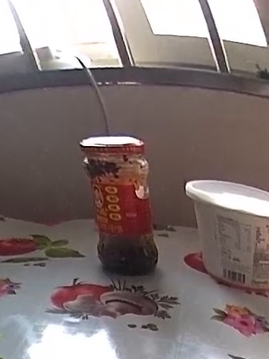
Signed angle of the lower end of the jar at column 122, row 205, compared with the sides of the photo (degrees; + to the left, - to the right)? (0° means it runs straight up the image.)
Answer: -10
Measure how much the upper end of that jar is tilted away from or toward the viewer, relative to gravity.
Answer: 1° away
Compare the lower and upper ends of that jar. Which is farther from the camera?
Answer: lower
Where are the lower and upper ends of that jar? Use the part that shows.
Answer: column 132, row 275 and column 107, row 136
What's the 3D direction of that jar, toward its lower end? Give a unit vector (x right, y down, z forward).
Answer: x=0.10, y=0.98, z=0.18
